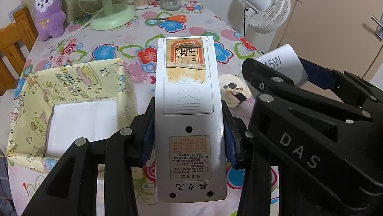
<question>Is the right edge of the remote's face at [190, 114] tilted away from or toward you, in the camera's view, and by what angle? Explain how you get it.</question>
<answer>Normal (right, down, forward): (0.02, -0.20, -0.98)
Result: Away by 1°</answer>
